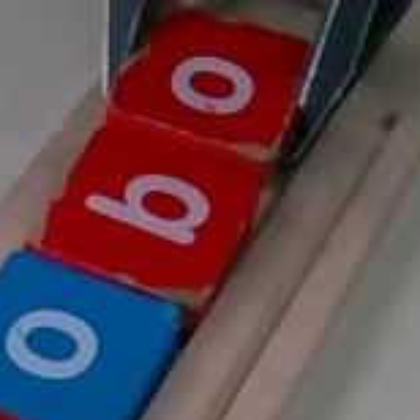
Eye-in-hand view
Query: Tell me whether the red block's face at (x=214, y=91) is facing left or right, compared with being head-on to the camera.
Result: Right
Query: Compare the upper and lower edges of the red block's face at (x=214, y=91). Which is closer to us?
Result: Lower
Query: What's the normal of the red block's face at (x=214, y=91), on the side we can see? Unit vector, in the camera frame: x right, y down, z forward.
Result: (0.17, -0.72, -0.68)
